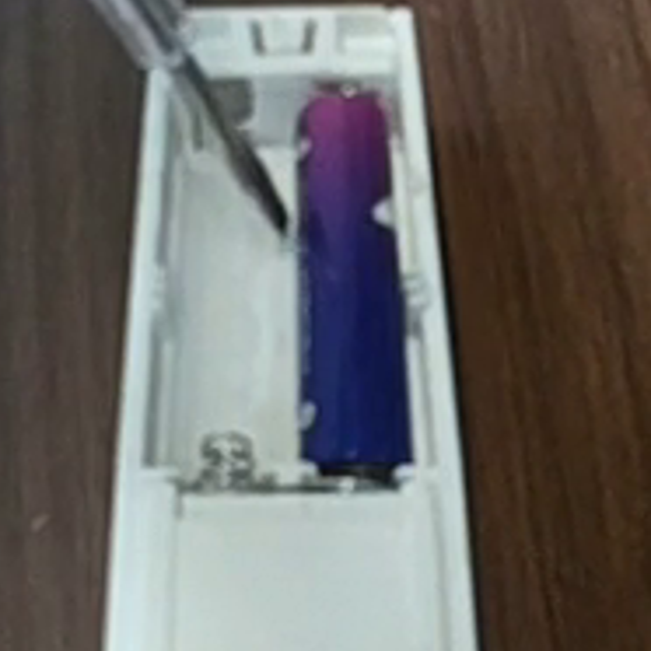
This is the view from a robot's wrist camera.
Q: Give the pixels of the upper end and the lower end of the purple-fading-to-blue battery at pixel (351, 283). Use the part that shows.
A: (347, 91) and (354, 475)
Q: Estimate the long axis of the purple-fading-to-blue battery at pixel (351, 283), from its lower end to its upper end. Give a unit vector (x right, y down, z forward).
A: x=0.00, y=-0.85, z=0.53
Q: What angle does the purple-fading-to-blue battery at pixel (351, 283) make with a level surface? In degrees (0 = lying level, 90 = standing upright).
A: 11 degrees.
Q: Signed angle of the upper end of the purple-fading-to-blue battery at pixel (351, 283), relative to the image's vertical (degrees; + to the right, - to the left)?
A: -1
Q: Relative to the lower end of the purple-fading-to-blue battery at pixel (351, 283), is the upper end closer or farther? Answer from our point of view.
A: Farther.
